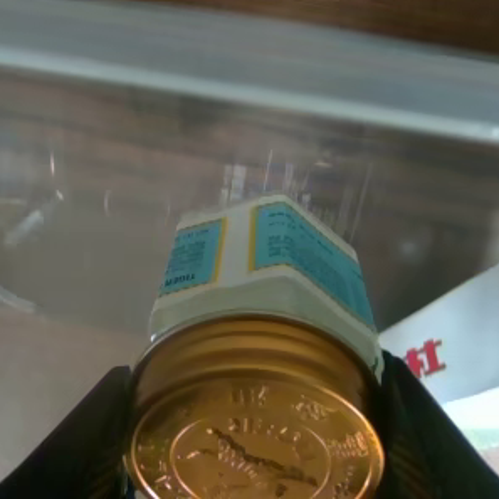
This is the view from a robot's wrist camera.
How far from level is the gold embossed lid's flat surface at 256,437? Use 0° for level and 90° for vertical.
17°.
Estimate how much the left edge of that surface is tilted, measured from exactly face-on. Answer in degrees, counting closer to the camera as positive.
0
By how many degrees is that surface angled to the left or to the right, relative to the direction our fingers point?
2° left.
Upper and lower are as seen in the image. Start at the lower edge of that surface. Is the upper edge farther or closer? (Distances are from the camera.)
Closer.
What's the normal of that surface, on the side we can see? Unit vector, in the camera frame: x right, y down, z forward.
(0.00, 0.21, -0.98)
